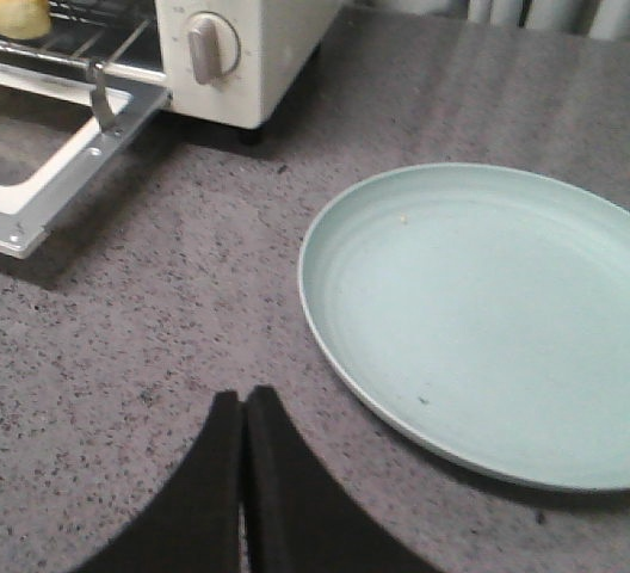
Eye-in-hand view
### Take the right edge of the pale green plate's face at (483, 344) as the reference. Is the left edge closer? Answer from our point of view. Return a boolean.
True

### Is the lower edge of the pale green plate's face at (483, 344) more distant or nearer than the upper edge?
Nearer

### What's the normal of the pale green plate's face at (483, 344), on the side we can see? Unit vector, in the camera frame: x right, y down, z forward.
[0.08, -0.68, -0.73]

